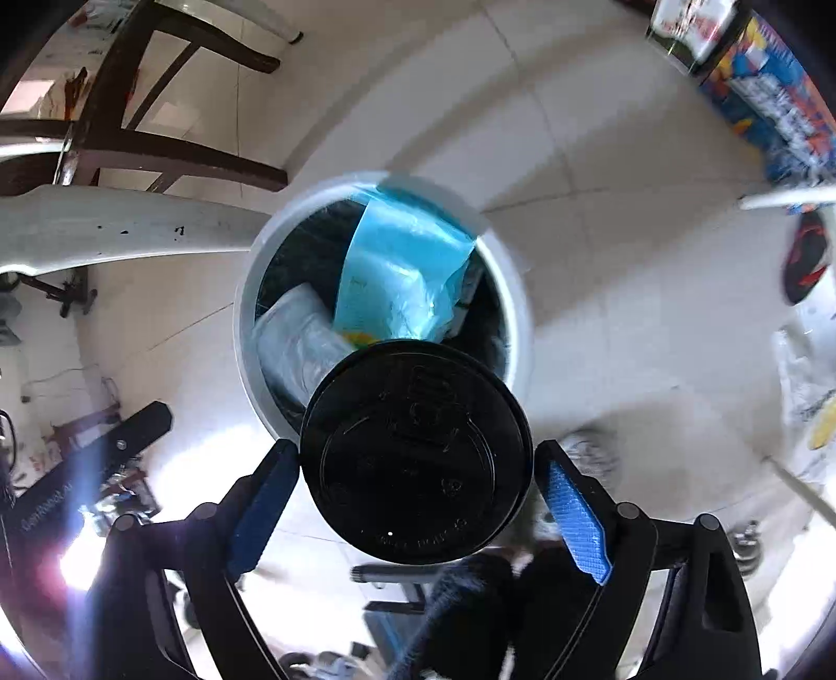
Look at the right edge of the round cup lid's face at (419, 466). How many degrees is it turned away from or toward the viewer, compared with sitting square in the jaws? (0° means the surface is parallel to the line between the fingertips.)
5° toward the viewer.
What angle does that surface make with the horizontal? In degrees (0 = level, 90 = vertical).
18°.
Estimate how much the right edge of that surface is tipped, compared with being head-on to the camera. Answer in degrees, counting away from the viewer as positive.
-5
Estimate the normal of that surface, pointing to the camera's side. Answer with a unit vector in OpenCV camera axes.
(-0.08, -0.04, -1.00)
